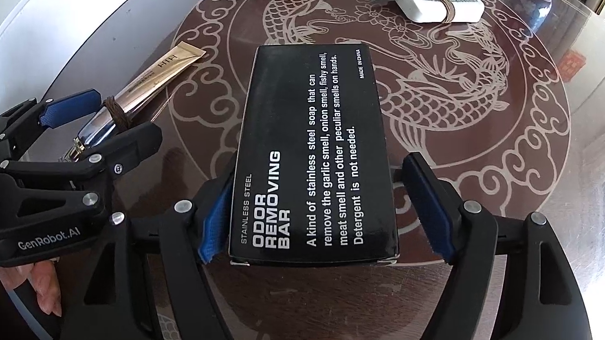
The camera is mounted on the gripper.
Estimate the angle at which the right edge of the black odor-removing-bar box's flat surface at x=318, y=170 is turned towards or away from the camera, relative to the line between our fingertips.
1° away from the camera.
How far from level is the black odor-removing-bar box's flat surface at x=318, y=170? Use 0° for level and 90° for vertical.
2°.
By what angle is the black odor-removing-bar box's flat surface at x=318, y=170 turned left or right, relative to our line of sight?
1° left.
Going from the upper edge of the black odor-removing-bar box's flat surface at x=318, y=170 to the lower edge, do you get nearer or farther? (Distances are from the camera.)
Nearer.
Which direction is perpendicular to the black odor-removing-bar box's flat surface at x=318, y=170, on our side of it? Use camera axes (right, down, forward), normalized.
[-0.06, -0.36, -0.93]
